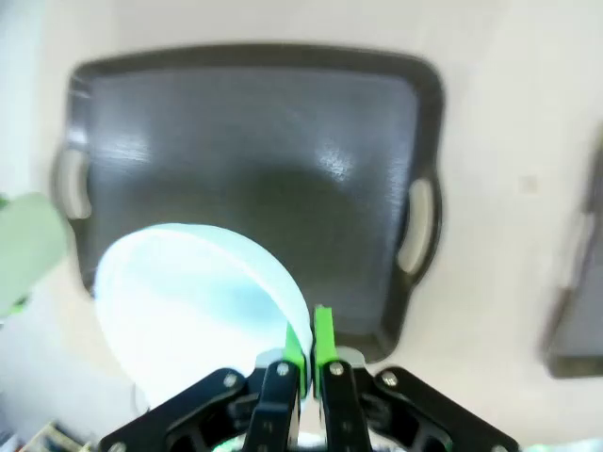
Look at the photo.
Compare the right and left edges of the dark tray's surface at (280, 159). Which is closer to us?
the right edge
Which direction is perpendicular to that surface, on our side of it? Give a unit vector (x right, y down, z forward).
(-0.29, 0.27, -0.92)
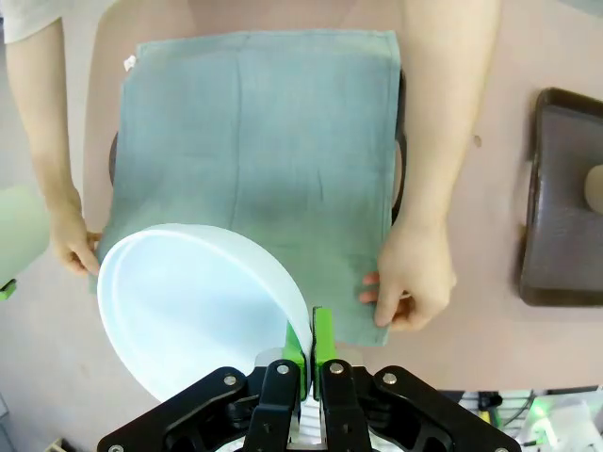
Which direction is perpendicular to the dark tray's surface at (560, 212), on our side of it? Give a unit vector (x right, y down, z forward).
(-0.29, 0.17, -0.94)
